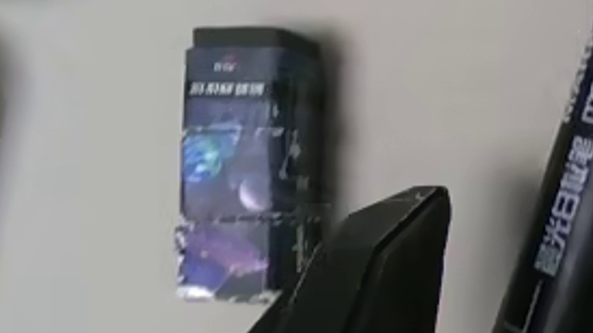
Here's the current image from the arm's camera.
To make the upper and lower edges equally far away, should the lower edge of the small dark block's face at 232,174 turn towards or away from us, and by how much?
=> turn it 4° away from us
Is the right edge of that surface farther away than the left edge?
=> no
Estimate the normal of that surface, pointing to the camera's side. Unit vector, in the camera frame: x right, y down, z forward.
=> x=-0.35, y=-0.06, z=-0.94
